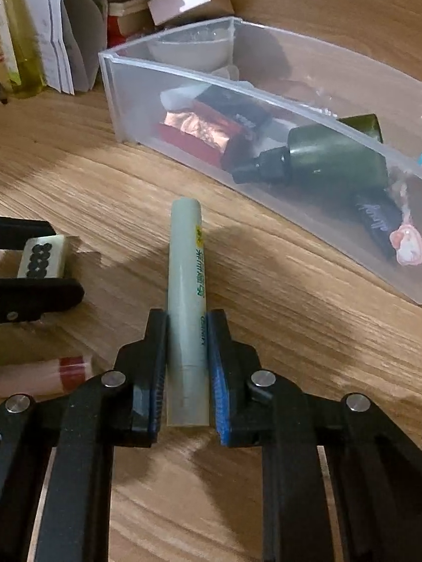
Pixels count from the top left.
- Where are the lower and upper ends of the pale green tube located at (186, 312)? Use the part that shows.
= (187, 426) and (185, 198)
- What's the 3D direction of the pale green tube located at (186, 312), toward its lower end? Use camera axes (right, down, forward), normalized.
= [0.05, 0.85, -0.53]
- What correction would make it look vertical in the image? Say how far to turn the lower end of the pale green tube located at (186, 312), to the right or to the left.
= 0°
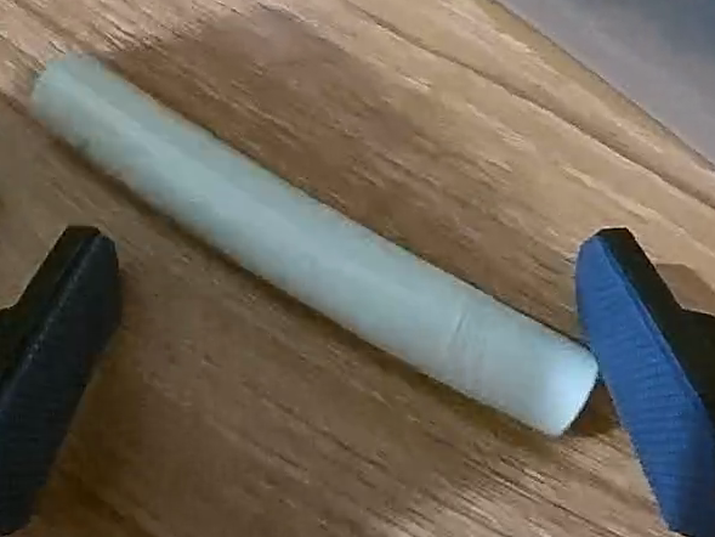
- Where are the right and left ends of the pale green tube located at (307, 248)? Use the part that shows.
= (583, 405) and (41, 71)
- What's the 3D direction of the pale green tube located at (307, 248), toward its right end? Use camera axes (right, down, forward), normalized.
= [0.85, 0.52, -0.12]
